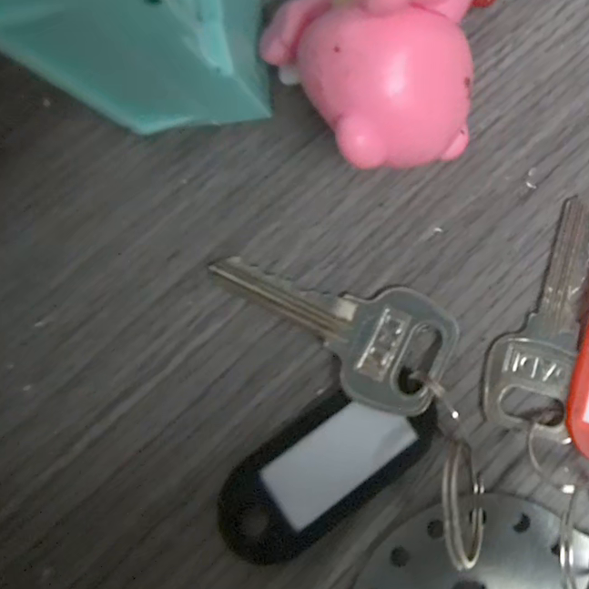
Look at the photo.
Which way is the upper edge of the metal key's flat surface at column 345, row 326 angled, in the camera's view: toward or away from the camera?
away
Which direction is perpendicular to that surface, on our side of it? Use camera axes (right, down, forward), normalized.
[-0.21, -0.21, -0.95]
